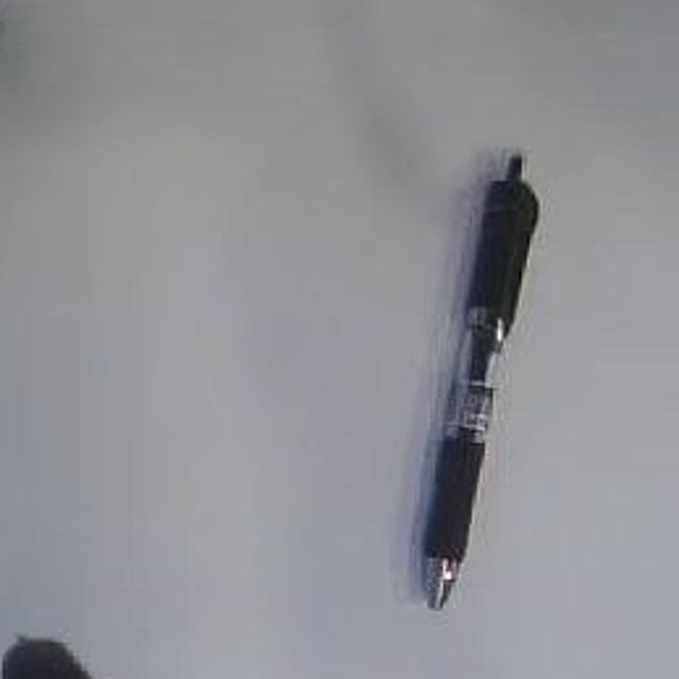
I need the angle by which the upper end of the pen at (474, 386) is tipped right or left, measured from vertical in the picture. Right by 11 degrees.
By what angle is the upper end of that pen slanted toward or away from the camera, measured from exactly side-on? Away by 8 degrees.
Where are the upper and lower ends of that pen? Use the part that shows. (519, 156) and (432, 609)
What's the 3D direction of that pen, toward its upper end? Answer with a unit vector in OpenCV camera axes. (0.17, -0.97, 0.16)
